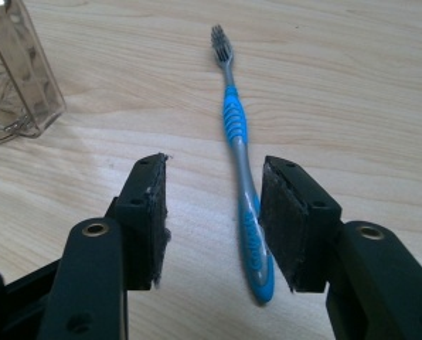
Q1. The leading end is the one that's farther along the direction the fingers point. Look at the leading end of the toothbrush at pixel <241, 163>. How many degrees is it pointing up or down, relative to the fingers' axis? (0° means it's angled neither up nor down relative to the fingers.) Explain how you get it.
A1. Ends: upper <219, 25>; lower <263, 302>
Axis, lower to upper (right, down, forward): (-0.07, -0.83, 0.56)
Fingers: (-0.07, -0.31, 0.95)
Result: 38 degrees up.

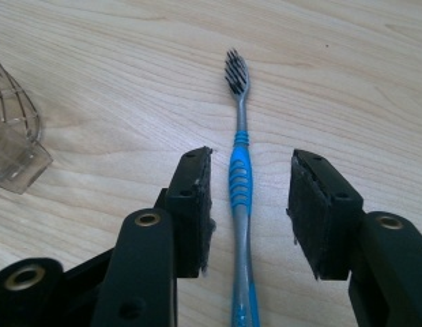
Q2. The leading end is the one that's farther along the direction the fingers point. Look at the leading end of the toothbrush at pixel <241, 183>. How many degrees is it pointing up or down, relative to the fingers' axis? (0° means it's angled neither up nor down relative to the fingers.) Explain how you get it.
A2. Ends: upper <239, 49>; lower <243, 326>
Axis, lower to upper (right, down, forward): (0.03, -0.90, 0.43)
Fingers: (0.05, -0.31, 0.95)
Result: 46 degrees up.

